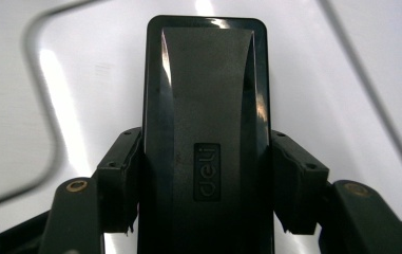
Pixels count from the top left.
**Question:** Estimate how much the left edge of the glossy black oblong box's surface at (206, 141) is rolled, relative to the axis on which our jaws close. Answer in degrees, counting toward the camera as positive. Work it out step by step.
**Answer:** Normal (right, down, forward): [0.10, -0.14, -0.99]
Line between the fingertips: [0.99, 0.01, 0.11]
Result: -1

